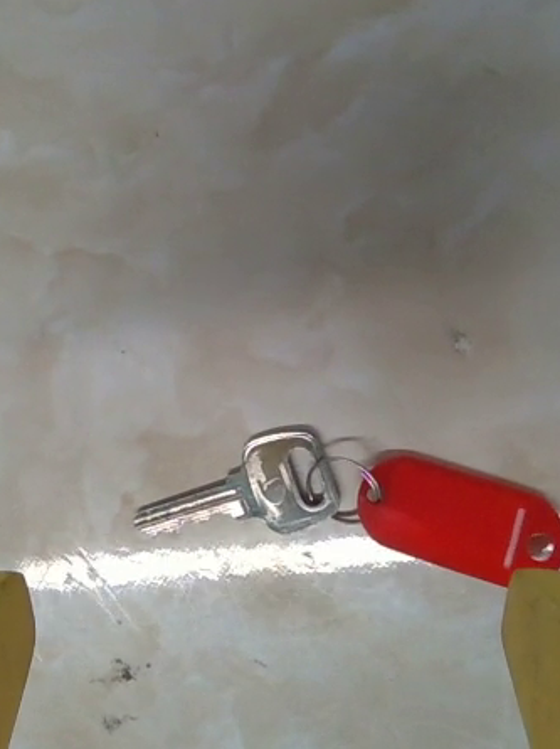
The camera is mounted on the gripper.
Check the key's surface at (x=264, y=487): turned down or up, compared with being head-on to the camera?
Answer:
down
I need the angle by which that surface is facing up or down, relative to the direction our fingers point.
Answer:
16° up
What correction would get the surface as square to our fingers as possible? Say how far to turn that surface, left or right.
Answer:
turn it 11° right
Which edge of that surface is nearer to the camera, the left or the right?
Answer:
right
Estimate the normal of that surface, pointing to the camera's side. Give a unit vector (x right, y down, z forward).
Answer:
x=-0.15, y=0.20, z=-0.97
